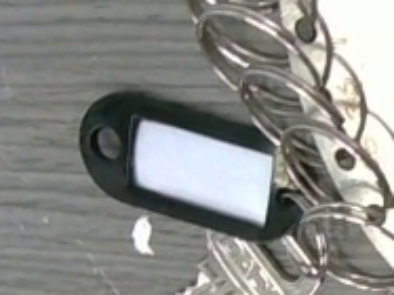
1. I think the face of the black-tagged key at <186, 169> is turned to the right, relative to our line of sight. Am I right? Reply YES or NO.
NO
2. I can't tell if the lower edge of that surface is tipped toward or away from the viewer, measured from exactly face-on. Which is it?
away
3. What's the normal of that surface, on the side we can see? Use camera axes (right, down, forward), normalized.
(-0.56, 0.20, -0.80)
